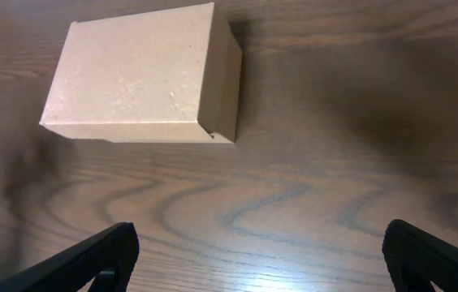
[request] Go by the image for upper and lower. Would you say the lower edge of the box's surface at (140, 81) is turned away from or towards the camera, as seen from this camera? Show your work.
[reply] Normal (right, down, forward): x=-0.33, y=-0.26, z=-0.91
Result: towards the camera
